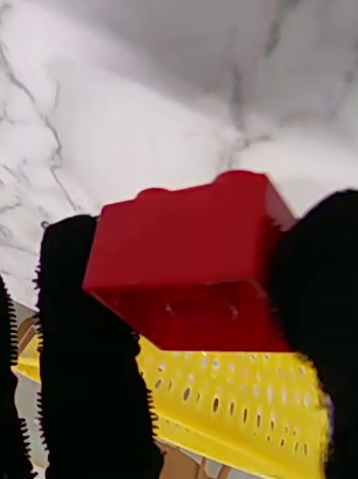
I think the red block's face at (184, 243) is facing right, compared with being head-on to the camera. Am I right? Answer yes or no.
No
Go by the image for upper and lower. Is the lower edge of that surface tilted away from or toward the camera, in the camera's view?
Toward the camera
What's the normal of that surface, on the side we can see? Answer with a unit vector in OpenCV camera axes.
(-0.42, -0.36, -0.83)
